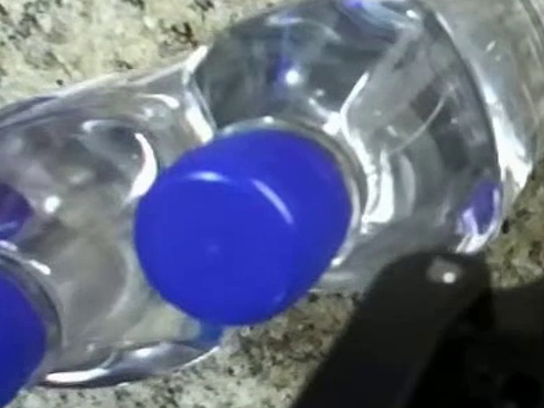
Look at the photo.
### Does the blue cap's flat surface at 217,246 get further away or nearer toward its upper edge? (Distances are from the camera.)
Nearer.

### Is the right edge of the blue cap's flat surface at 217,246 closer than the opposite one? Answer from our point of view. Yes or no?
Yes.

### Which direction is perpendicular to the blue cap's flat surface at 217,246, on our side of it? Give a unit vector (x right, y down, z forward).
(-0.39, 0.30, -0.87)

